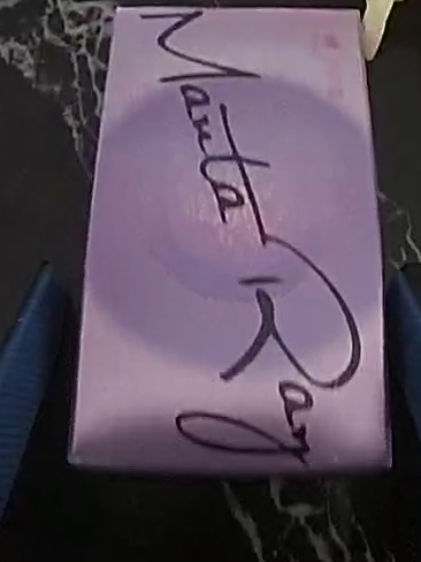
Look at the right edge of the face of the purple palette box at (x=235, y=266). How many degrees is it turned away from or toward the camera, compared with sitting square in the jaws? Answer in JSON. {"direction": "none", "degrees": 0}
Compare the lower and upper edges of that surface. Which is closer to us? Lower
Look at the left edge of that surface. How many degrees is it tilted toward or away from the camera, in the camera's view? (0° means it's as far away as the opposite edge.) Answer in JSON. {"direction": "toward", "degrees": 2}
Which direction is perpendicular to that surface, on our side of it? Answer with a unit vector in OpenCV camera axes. x=0.00, y=-0.30, z=-0.95
